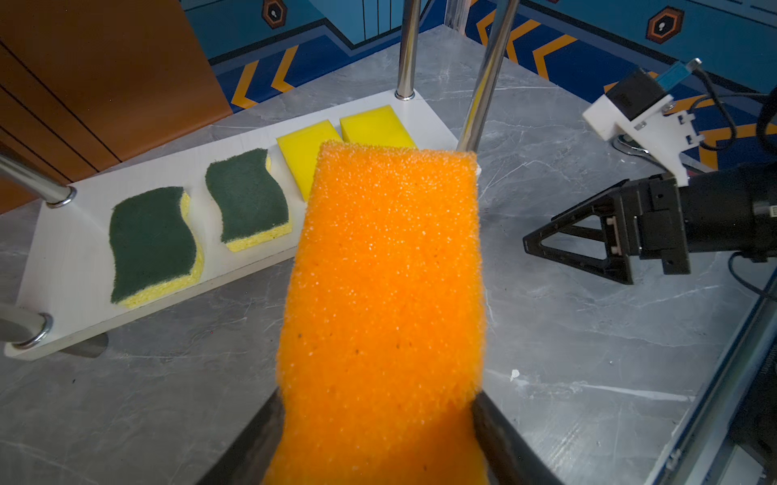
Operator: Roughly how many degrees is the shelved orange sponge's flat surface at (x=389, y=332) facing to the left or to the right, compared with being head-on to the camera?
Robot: right by 2°
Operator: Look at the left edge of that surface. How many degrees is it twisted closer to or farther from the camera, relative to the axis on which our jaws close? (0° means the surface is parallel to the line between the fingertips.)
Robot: 0°
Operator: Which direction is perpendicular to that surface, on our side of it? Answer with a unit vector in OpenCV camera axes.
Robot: x=0.03, y=-0.41, z=-0.91
